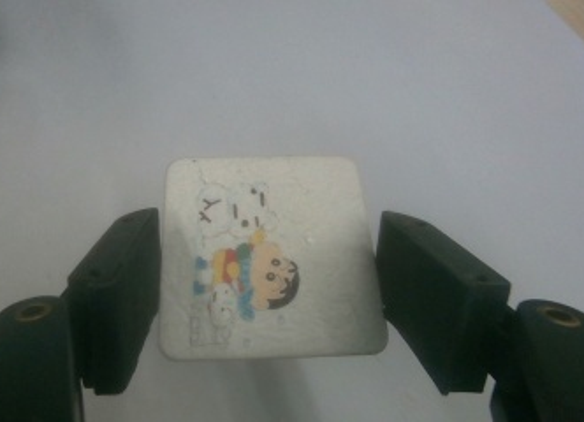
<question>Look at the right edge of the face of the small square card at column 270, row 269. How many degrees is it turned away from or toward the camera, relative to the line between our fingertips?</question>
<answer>0°</answer>
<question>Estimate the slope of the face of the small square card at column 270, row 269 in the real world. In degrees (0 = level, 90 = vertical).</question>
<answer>6°</answer>
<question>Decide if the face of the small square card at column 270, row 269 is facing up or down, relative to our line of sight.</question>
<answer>up</answer>
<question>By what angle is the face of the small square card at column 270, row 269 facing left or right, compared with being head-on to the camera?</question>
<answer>right by 6°</answer>
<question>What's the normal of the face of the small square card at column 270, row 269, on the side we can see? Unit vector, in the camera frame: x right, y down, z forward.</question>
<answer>[0.15, -0.41, -0.90]</answer>
